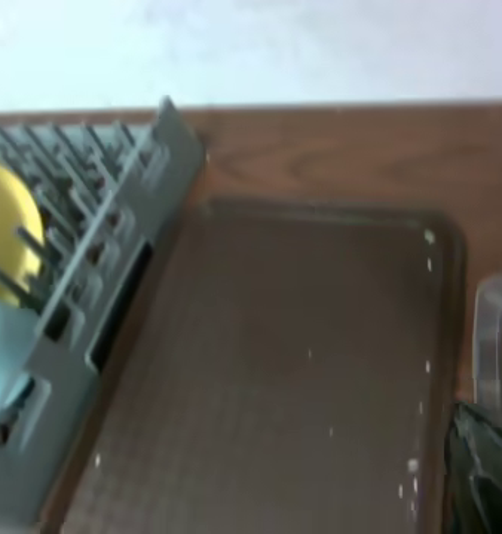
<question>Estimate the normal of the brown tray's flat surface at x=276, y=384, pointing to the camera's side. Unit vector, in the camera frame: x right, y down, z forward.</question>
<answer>x=-0.25, y=-0.53, z=-0.81</answer>
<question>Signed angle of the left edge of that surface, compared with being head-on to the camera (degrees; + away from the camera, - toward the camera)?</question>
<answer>12</answer>
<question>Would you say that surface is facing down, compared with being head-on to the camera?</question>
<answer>no</answer>
